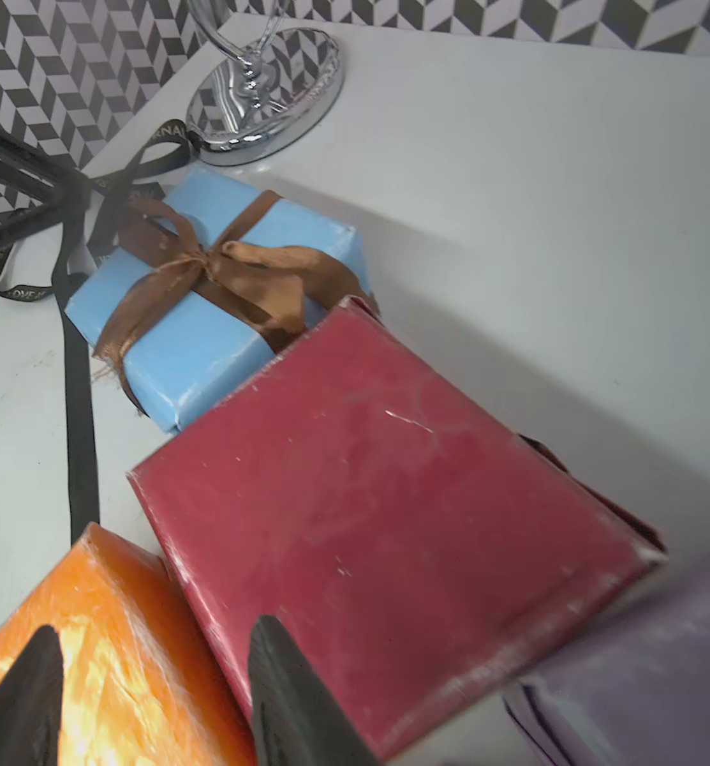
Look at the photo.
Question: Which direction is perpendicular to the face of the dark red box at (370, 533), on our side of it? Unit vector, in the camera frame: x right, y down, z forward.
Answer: [-0.04, -0.47, -0.88]

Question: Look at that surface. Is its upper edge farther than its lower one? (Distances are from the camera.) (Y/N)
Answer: Y

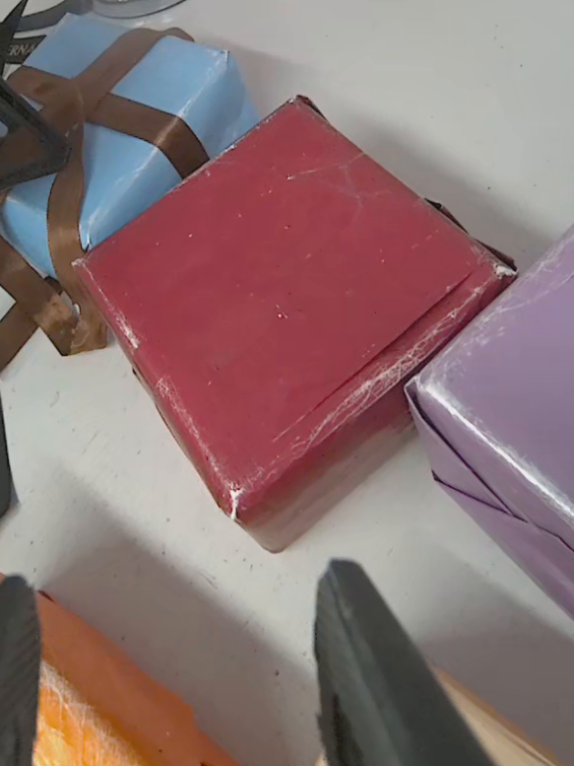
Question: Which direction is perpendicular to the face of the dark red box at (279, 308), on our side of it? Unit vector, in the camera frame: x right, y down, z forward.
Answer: [-0.12, -0.40, -0.91]

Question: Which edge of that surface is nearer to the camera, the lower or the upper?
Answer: The lower edge

